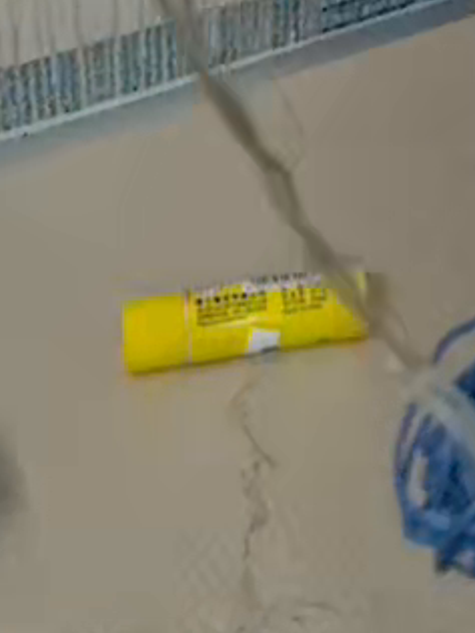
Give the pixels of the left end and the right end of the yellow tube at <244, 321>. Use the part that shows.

<123, 340> and <362, 301>

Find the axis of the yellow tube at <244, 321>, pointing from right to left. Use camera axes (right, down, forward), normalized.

x=-0.99, y=0.12, z=-0.08

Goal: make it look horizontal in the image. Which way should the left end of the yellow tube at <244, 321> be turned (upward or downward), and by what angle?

turn it 9° upward

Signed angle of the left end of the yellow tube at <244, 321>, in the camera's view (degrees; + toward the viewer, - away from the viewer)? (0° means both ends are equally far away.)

5

